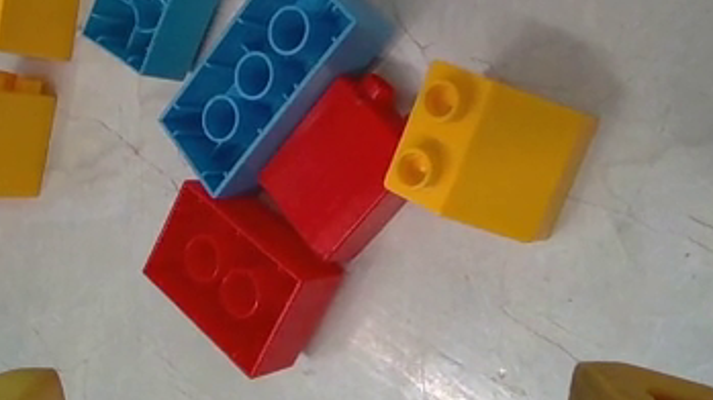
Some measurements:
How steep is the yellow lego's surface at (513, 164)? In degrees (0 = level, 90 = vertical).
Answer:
47 degrees
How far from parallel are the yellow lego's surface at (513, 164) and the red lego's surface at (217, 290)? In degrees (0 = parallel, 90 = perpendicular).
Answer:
44 degrees
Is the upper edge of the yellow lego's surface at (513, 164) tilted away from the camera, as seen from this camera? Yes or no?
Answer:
no
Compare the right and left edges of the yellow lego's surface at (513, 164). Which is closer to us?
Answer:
left
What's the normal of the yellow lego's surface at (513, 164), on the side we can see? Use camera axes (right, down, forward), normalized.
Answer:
(0.23, 0.29, -0.93)
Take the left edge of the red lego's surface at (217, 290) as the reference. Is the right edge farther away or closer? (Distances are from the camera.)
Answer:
closer
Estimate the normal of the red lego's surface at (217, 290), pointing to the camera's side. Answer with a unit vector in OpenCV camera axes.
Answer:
(-0.47, 0.01, -0.88)
